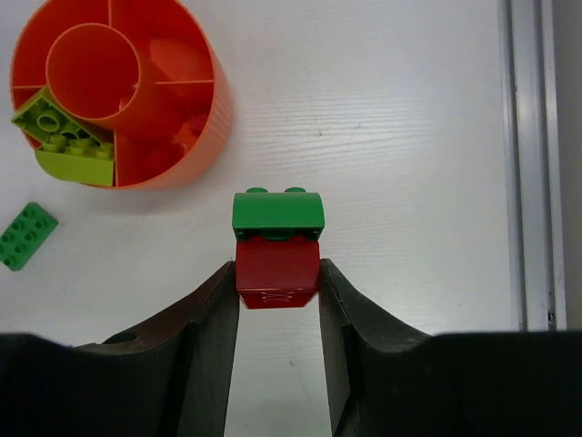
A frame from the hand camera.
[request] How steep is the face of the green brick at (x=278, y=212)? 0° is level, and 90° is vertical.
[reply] 32 deg
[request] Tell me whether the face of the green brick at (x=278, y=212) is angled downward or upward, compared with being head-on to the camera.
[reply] up
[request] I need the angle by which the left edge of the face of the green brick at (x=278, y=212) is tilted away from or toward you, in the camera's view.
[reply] 3 deg toward
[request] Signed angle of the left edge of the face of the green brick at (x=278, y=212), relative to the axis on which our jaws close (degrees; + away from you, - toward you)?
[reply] -5
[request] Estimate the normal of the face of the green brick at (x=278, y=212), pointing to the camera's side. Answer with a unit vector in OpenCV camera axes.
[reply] (0.07, -0.49, -0.87)
